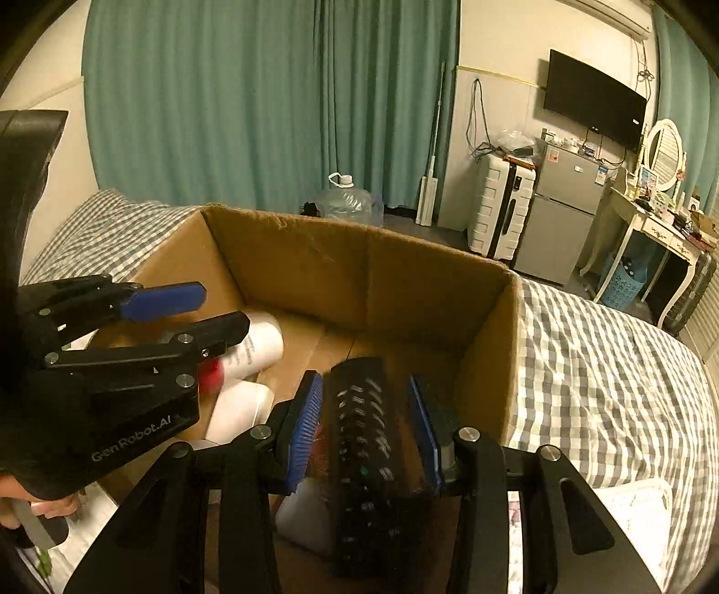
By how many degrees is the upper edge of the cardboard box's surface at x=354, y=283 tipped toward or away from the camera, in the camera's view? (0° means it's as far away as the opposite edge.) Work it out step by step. Normal (right, down, forward): [-0.34, 0.71, -0.62]
Result: toward the camera by 47°
